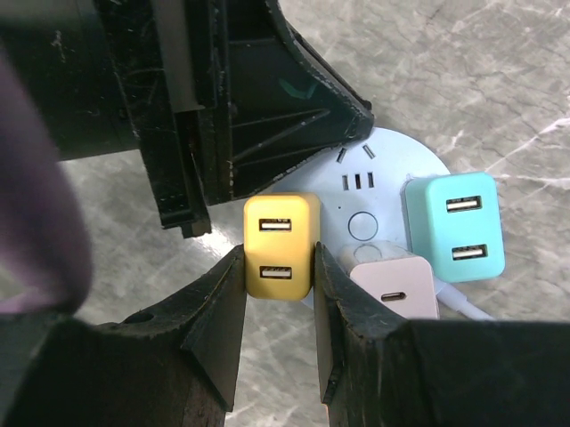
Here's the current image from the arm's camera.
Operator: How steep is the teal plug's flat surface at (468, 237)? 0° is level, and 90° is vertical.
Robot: 4°
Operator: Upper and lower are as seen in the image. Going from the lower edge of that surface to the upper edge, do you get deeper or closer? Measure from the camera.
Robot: Closer
